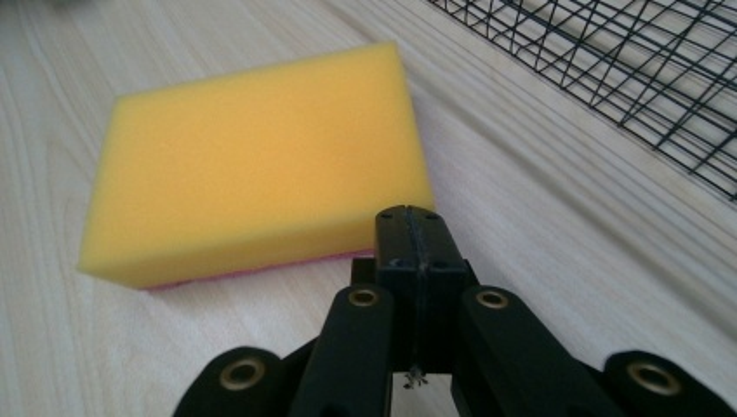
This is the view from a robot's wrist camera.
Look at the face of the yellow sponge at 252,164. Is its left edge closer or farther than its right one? Farther.
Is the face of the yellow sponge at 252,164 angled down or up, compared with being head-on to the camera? Up.
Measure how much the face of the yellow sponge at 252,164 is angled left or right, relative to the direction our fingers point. Left by 10 deg.
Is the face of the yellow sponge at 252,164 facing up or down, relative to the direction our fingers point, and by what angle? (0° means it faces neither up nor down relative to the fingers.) Up by 42 deg.
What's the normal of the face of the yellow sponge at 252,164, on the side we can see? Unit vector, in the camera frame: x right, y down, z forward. [-0.11, -0.41, -0.90]
